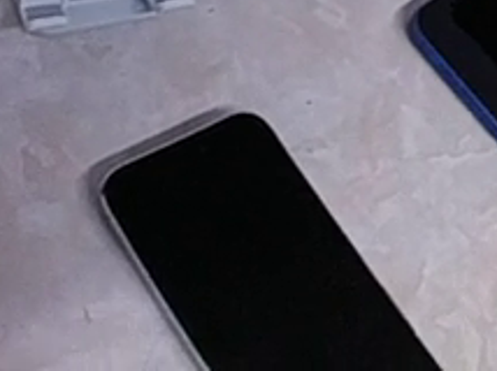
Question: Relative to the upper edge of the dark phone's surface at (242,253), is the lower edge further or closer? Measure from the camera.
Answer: Closer.

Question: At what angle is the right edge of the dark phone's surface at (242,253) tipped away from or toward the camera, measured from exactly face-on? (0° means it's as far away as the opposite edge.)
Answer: 15 deg away from the camera.

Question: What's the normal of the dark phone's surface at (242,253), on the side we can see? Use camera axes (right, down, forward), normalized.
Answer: x=0.26, y=-0.32, z=-0.91

